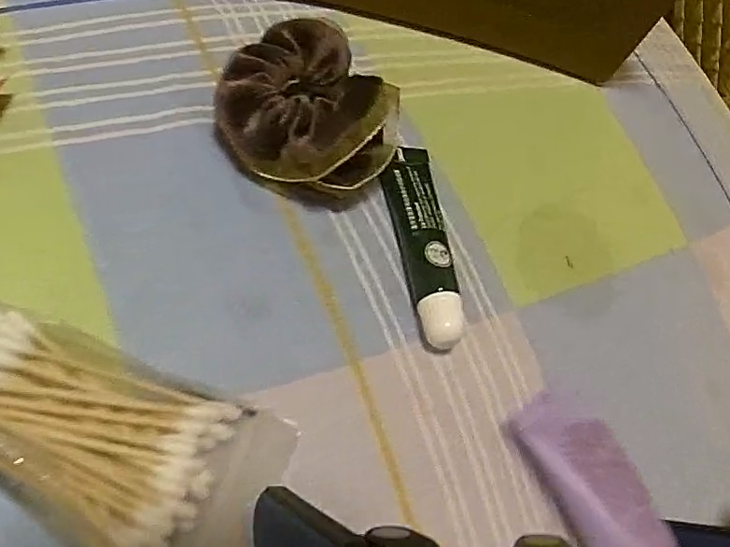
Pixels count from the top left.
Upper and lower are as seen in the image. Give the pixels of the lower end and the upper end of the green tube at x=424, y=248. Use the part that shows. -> x=445, y=352 and x=397, y=145
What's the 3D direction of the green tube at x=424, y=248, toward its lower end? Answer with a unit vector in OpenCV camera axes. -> x=0.14, y=0.85, z=-0.51
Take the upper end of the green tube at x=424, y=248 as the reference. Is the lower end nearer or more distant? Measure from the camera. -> Nearer
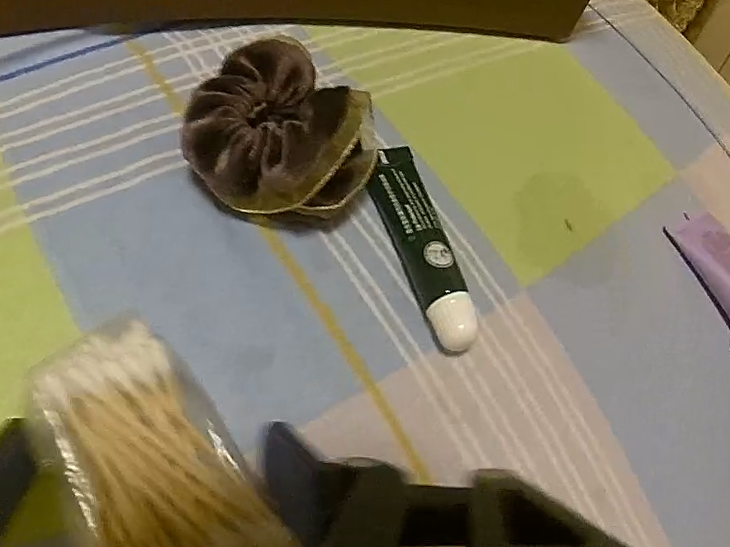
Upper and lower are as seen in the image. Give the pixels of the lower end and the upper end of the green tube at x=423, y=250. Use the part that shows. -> x=463, y=351 and x=378, y=151
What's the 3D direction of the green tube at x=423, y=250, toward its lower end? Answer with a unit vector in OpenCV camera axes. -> x=0.30, y=0.82, z=-0.49
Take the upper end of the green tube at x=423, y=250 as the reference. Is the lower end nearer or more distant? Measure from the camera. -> Nearer
